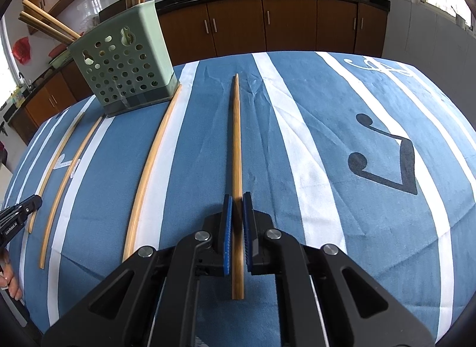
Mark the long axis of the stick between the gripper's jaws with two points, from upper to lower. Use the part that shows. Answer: x=236, y=73 and x=238, y=299
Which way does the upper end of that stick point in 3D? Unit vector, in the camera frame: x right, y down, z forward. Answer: x=-0.01, y=-0.83, z=0.56
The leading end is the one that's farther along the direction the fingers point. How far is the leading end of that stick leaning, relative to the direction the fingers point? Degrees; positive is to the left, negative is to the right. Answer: 1
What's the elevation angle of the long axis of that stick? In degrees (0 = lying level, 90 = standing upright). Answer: 0 degrees.
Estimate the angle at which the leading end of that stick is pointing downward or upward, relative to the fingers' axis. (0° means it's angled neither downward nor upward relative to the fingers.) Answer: Upward by 35 degrees.
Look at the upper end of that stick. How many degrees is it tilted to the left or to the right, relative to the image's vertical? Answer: To the left by 1 degree.
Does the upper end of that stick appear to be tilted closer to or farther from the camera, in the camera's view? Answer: Farther from the camera.
